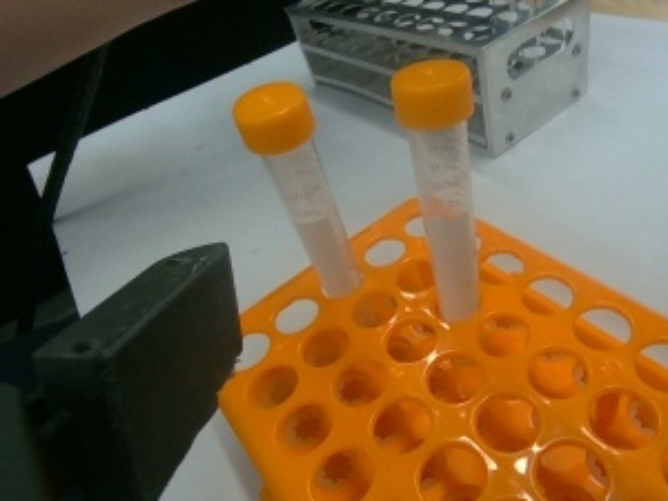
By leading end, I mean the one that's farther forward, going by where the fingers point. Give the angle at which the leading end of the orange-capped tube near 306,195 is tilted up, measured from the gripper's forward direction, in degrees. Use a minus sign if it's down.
-56
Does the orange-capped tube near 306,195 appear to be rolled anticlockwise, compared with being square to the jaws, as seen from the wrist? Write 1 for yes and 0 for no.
1
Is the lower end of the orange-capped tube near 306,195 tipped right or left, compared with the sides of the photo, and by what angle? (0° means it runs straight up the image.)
23 deg right
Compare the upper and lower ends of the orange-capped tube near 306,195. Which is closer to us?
the upper end
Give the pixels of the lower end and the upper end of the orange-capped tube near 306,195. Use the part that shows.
348,293 and 260,86
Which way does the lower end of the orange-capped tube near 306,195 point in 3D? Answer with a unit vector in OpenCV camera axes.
x=0.26, y=0.64, z=0.72
